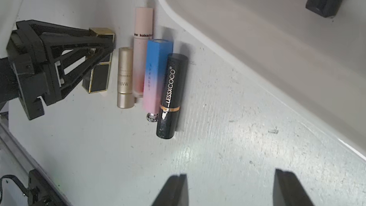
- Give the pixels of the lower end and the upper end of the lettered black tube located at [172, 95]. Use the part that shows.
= [164, 139] and [180, 54]
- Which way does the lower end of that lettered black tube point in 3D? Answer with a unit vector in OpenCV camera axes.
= [-0.19, 0.93, 0.32]
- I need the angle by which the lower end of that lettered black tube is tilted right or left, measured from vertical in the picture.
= 11 deg left
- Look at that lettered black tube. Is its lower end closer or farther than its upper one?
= farther
